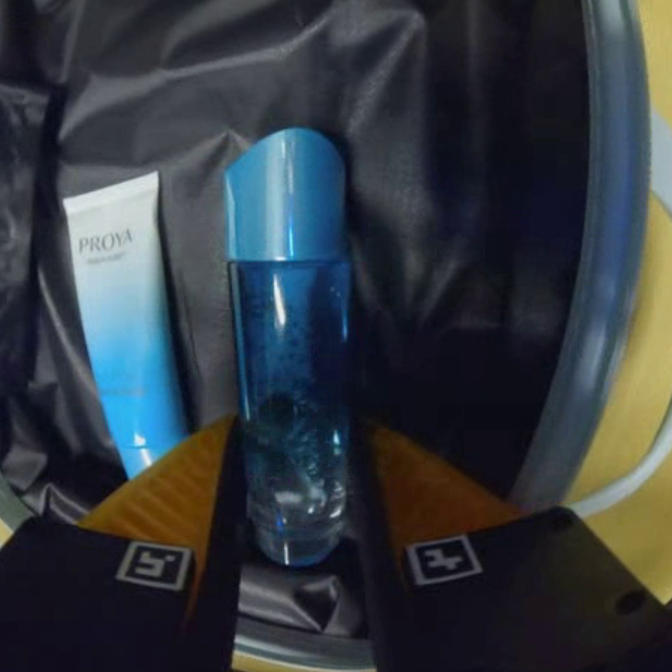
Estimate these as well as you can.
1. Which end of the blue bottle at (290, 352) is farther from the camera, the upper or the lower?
Lower.
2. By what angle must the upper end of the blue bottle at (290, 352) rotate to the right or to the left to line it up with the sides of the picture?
Turn it 4° right.
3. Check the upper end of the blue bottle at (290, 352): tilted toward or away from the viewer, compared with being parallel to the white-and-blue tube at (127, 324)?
Toward.
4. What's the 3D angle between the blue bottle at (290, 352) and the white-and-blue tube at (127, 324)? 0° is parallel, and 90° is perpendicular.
11°.
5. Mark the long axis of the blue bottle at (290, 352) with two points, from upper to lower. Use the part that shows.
(276, 129) and (308, 569)
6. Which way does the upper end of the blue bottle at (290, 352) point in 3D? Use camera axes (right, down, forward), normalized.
x=-0.05, y=-0.97, z=-0.22
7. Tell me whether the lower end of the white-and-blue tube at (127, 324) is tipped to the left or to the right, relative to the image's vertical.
Right.
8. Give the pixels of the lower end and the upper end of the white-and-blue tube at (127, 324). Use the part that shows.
(159, 474) and (111, 172)
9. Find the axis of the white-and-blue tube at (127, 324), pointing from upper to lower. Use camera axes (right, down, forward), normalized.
x=0.17, y=0.98, z=0.07
